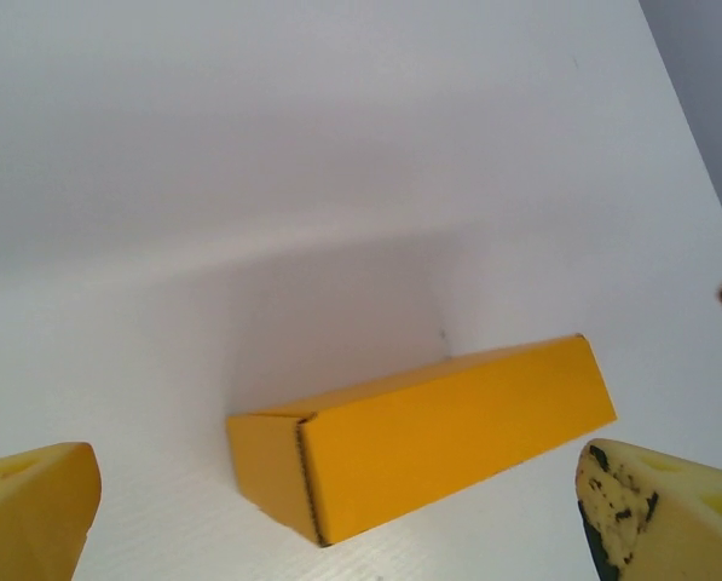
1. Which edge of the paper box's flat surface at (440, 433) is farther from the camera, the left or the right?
Right
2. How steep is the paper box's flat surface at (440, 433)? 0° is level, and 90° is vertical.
1 degree
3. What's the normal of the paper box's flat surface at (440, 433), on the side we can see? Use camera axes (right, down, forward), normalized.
[0.46, -0.22, -0.86]
